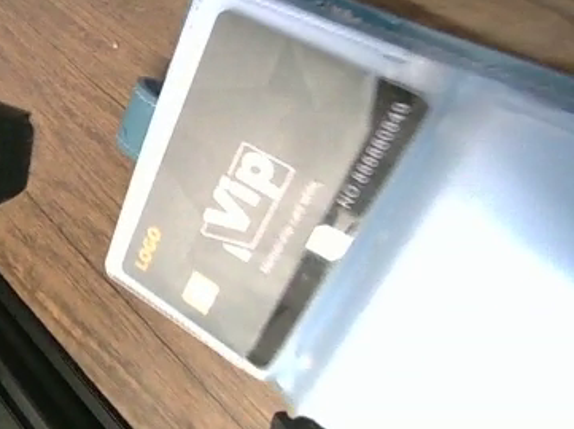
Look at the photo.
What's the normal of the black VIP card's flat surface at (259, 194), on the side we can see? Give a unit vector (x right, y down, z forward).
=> (-0.37, 0.27, -0.89)
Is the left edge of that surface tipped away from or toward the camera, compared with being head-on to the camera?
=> Away.
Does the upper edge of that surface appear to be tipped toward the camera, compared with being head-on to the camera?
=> Yes.
